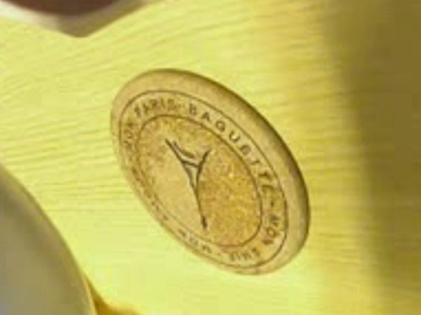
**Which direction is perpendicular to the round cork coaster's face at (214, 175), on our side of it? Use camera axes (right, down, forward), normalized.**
[-0.60, 0.47, -0.65]

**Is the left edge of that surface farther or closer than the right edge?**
farther

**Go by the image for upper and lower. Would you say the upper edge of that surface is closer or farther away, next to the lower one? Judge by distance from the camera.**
closer

